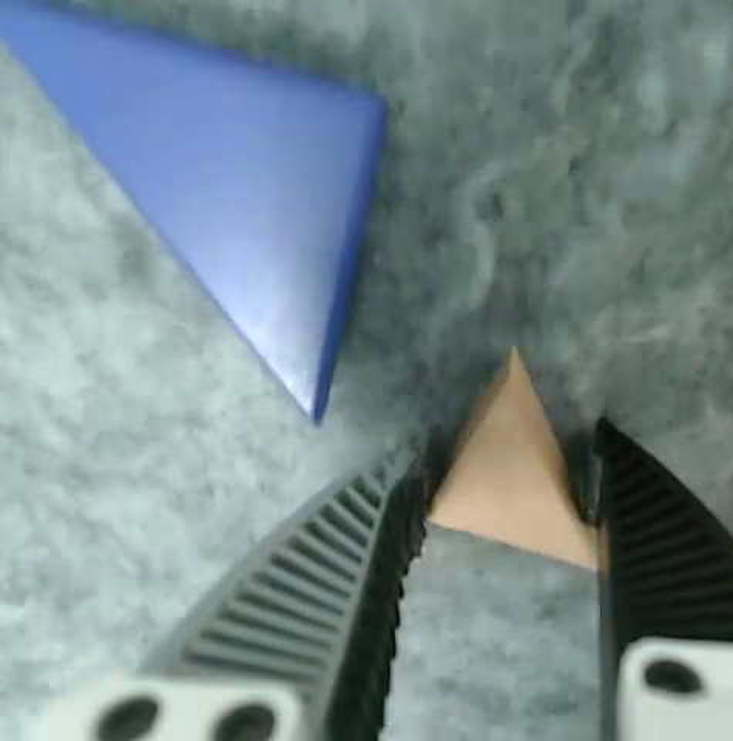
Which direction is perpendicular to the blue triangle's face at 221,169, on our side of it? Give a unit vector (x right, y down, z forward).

x=-0.17, y=0.48, z=-0.86

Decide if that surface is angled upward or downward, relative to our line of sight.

Down

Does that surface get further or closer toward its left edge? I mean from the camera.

Further

